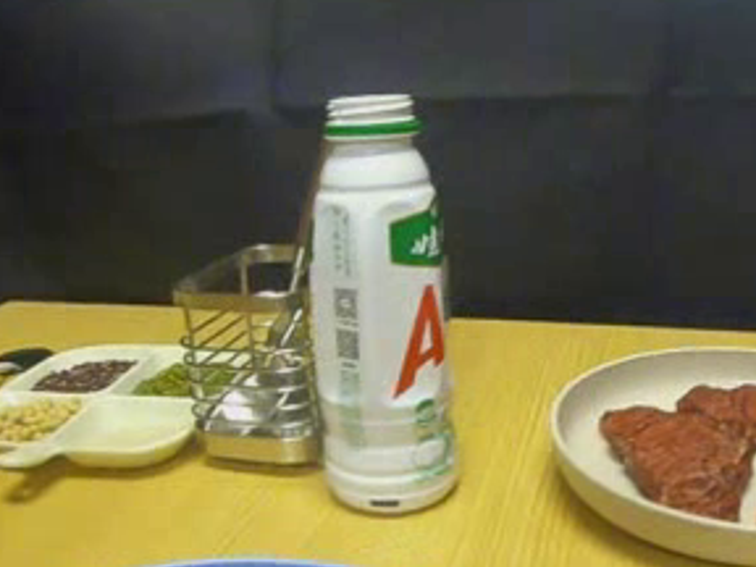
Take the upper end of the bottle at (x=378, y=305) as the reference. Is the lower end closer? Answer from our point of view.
no
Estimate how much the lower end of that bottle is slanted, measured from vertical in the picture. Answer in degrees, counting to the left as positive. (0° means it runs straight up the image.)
-2
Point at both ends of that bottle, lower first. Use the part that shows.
(x=389, y=514) and (x=372, y=96)
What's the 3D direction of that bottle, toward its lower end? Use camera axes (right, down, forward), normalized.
(0.04, 0.98, 0.17)
